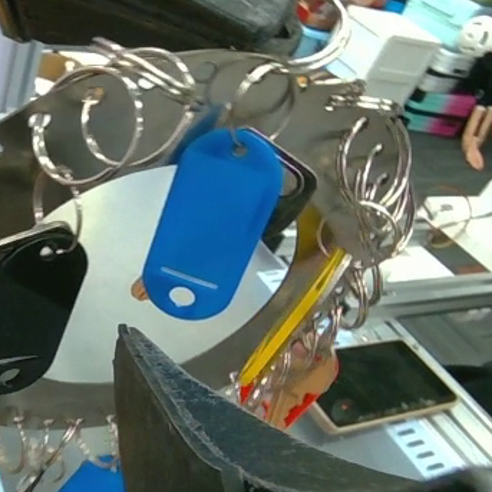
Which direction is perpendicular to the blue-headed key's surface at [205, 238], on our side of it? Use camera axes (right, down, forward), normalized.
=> (0.14, 0.45, -0.88)
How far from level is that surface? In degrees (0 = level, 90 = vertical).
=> 80 degrees
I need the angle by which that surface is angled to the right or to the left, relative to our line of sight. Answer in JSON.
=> {"direction": "right", "degrees": 5}
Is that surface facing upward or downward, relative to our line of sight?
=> down
